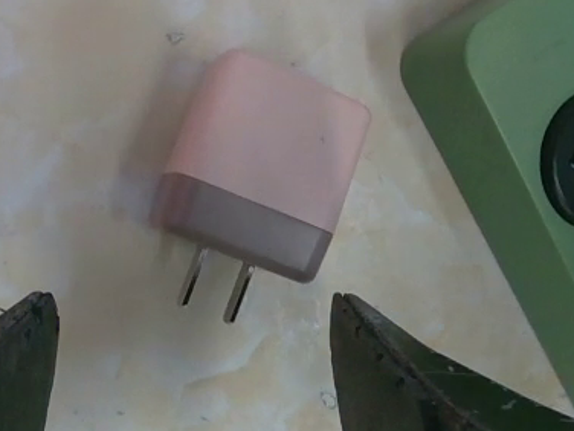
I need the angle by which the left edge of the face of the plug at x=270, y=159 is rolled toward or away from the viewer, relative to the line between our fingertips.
11 degrees toward the viewer

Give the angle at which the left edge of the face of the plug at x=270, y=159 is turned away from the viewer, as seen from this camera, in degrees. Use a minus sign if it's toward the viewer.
-17

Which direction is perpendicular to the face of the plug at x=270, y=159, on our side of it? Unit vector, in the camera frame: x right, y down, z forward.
[0.32, 0.02, -0.95]

